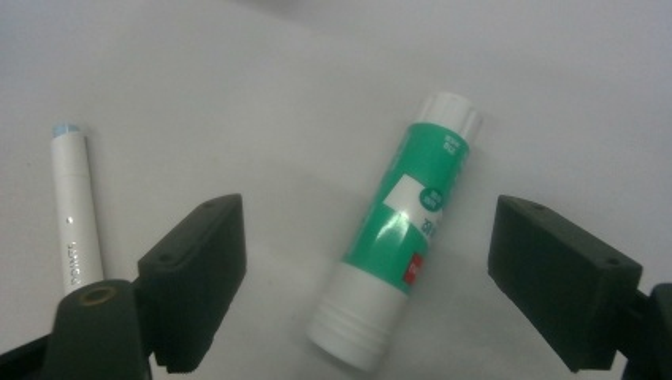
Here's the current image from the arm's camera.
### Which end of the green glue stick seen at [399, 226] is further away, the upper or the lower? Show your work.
Ends: upper [458, 95]; lower [339, 358]
Axis, lower to upper (right, down, forward): x=0.45, y=-0.87, z=0.23
Result: the upper end

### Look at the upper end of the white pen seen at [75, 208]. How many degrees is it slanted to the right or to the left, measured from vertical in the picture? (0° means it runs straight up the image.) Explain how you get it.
Ends: upper [66, 125]; lower [85, 289]
Result: to the left by 7°

